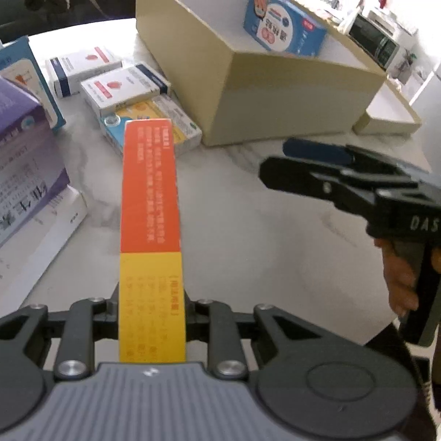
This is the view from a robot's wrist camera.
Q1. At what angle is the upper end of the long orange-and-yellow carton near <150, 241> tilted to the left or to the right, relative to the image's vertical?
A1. 0 deg

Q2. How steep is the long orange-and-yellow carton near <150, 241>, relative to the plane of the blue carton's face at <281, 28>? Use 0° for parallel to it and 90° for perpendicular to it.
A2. 19 deg

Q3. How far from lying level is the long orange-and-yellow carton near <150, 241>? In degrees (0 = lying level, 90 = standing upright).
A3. 1 deg

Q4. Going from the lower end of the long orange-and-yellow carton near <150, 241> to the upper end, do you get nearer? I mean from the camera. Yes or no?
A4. No

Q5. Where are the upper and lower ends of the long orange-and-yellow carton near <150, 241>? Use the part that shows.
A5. <149, 119> and <151, 363>

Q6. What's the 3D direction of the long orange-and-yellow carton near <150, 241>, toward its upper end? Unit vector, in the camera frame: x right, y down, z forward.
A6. x=-0.11, y=-0.91, z=0.39

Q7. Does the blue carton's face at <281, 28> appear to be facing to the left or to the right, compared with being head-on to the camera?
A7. To the left

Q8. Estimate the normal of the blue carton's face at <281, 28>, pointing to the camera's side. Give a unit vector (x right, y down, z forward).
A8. x=-0.88, y=0.30, z=-0.37

